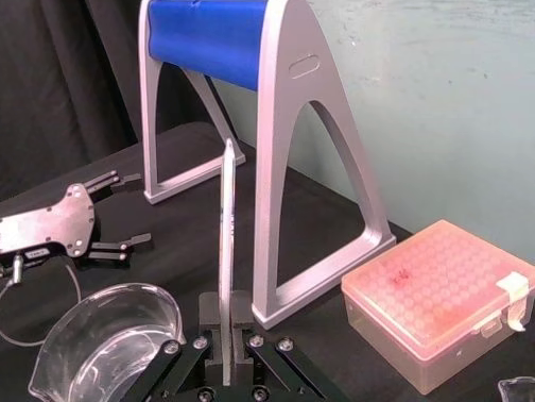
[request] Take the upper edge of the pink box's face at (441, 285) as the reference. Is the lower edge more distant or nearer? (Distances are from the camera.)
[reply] Nearer.
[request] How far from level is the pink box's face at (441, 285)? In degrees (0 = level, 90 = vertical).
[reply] 1 degree.
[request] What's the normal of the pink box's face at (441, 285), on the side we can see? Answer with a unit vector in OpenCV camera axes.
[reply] x=-0.17, y=-0.79, z=-0.58
